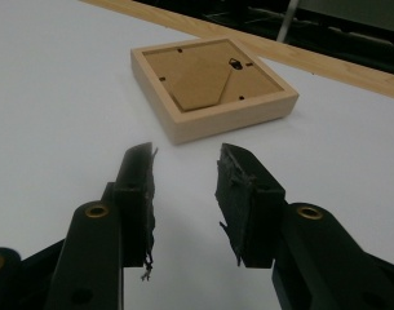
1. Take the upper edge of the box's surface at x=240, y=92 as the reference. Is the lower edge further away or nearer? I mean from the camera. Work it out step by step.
Normal (right, down, forward): [0.13, -0.68, -0.72]
Result: nearer
